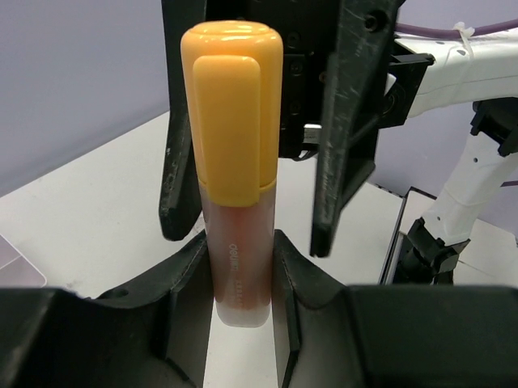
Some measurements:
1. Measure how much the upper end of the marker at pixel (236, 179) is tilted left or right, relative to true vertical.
left by 10°
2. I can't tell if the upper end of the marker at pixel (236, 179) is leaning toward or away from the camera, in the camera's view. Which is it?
toward
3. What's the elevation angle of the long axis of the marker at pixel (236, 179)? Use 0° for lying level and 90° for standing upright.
80°
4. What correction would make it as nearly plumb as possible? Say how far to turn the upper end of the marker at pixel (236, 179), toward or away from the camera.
turn it toward the camera by 1°
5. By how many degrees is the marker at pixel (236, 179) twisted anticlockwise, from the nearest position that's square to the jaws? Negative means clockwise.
0
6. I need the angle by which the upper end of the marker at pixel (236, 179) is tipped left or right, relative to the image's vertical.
left by 3°
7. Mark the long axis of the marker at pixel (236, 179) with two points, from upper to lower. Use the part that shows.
(227, 21) and (245, 327)
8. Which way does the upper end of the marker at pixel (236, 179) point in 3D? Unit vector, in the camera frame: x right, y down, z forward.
x=0.00, y=-0.76, z=-0.65
